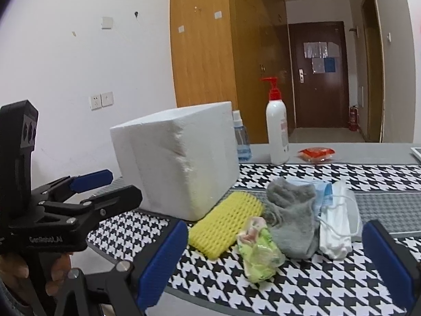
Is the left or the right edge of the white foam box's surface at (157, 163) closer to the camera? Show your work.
Normal (right, down, forward): x=-0.49, y=0.36, z=-0.79
Result: The right edge
